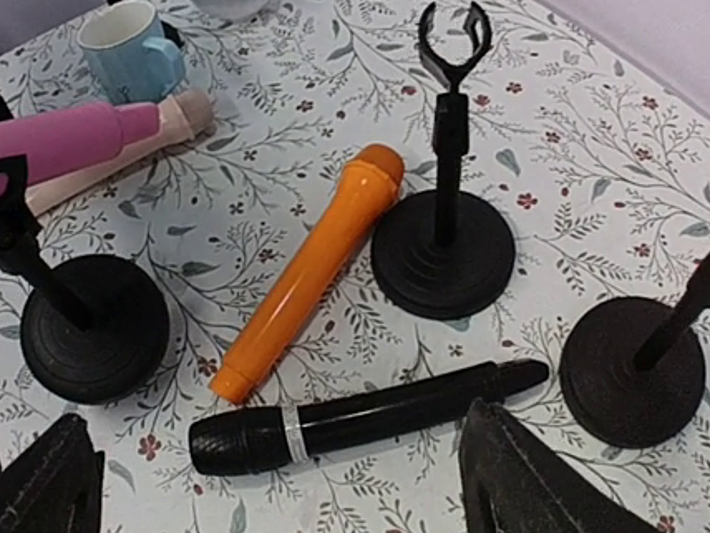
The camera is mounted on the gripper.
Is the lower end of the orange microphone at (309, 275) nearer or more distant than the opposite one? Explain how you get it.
Ends: lower (221, 397); upper (393, 150)
Axis, upper to lower (right, down, forward): x=-0.50, y=0.78, z=-0.36
Result: nearer

